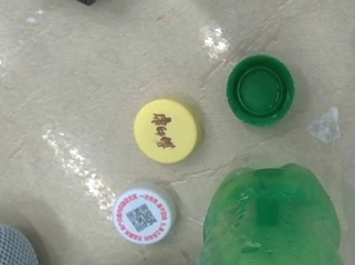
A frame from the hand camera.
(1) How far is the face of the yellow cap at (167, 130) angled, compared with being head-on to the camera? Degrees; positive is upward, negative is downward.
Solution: -6
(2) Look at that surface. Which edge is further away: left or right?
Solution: left
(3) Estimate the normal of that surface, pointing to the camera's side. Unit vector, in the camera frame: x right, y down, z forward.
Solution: x=-0.16, y=0.10, z=-0.98
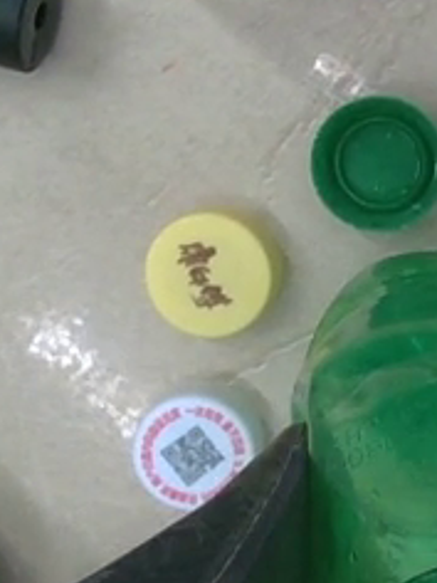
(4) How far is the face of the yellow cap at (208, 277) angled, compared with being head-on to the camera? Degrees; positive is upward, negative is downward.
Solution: -7
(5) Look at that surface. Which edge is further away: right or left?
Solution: left
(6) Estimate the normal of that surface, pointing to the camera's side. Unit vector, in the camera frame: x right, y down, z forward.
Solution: x=-0.20, y=0.13, z=-0.97
